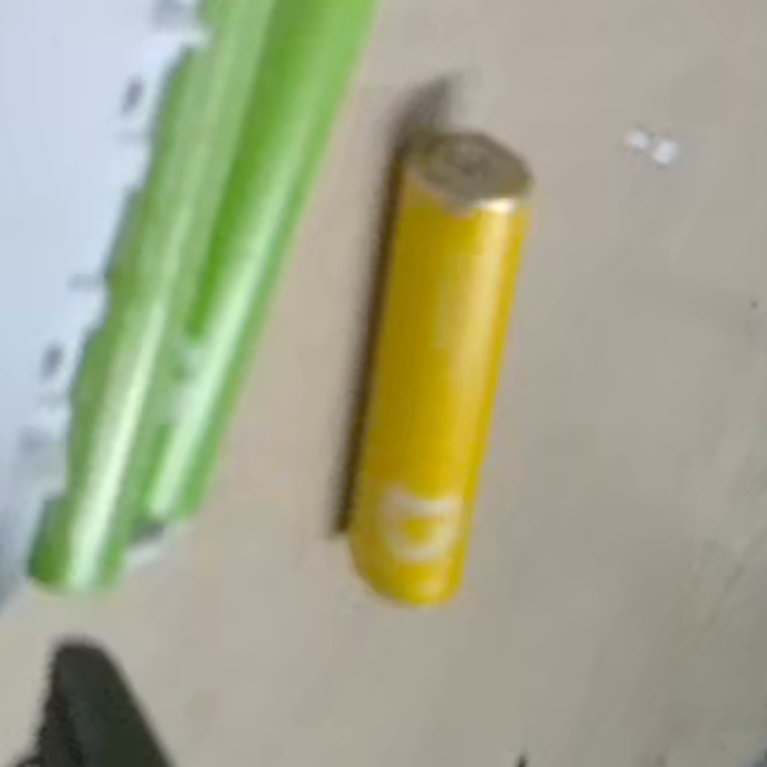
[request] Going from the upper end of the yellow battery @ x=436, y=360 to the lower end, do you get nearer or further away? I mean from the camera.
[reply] Further away
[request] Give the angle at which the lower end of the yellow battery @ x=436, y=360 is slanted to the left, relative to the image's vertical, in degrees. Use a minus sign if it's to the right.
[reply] 7
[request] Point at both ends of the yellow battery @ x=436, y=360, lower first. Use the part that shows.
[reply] x=405, y=602 and x=464, y=131
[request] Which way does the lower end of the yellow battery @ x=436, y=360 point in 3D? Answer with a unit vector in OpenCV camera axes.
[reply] [-0.13, 0.80, 0.59]
